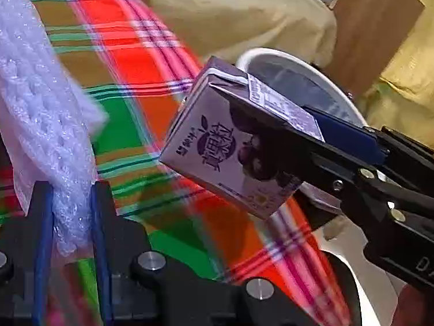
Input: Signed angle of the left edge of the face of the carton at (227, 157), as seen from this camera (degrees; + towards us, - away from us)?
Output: -7
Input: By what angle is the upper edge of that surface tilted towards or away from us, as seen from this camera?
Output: towards by 33°
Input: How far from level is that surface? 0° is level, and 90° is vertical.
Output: 82°
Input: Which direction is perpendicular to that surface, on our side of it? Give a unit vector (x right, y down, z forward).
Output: x=-0.13, y=0.55, z=-0.82
